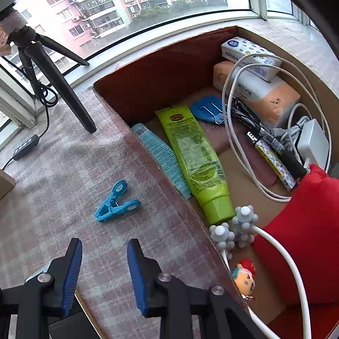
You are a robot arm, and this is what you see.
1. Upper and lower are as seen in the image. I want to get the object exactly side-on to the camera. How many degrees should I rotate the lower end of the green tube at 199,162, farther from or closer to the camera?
turn it farther from the camera by 35 degrees
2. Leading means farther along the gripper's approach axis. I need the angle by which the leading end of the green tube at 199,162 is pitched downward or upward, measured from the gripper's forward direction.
up by 47 degrees
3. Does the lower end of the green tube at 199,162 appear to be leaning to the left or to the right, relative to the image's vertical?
right
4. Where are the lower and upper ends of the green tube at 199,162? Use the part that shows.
222,223 and 167,104
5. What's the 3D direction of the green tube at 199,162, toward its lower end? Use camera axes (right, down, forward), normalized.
(0.28, 0.80, -0.53)
